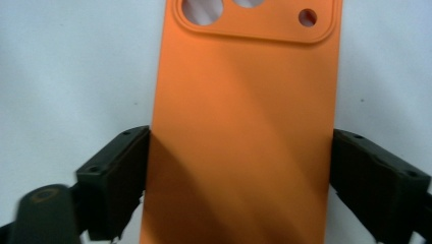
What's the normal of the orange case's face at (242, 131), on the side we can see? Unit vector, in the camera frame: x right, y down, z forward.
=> [-0.02, -0.02, -1.00]
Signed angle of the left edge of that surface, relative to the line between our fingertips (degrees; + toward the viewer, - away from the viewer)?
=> -1
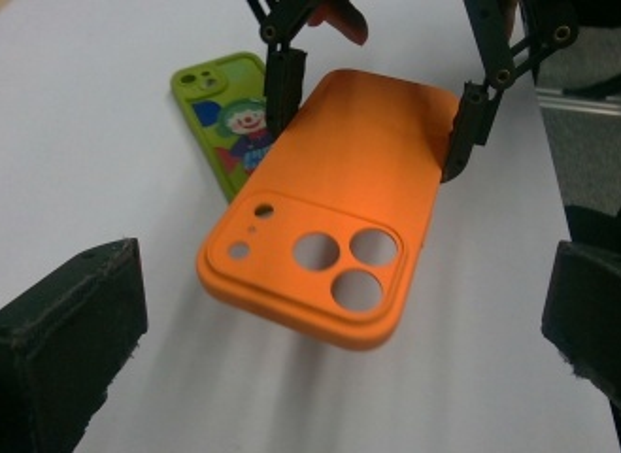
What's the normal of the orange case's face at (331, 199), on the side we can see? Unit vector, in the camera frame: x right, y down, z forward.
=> [0.06, -0.64, -0.76]
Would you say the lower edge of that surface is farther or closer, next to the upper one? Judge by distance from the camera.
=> closer
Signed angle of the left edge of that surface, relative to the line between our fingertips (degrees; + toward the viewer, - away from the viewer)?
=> 3
